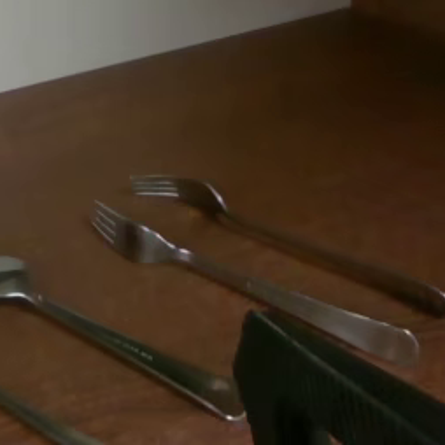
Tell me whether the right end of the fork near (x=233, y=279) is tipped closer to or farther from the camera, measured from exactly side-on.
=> closer
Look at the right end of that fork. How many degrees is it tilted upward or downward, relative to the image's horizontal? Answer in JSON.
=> {"direction": "down", "degrees": 22}
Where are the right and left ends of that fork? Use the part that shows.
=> (x=418, y=355) and (x=89, y=221)
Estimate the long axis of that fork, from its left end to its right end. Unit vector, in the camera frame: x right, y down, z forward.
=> (0.89, 0.30, -0.33)
